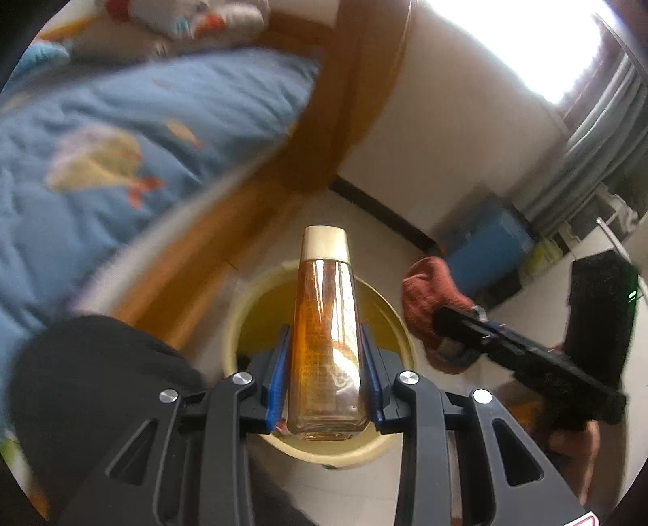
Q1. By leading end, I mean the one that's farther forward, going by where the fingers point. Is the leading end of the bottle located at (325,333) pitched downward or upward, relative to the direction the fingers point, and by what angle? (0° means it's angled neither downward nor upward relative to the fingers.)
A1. 30 degrees up

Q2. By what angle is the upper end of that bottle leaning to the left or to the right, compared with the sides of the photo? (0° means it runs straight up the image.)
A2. 1 degree left

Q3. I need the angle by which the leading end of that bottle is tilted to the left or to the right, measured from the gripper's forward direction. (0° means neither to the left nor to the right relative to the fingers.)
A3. 0 degrees

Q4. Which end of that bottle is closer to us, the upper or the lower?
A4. lower

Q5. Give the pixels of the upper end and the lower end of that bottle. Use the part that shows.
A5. (324,225) and (326,440)

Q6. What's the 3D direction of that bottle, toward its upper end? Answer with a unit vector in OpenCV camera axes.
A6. [0.00, -0.69, 0.72]

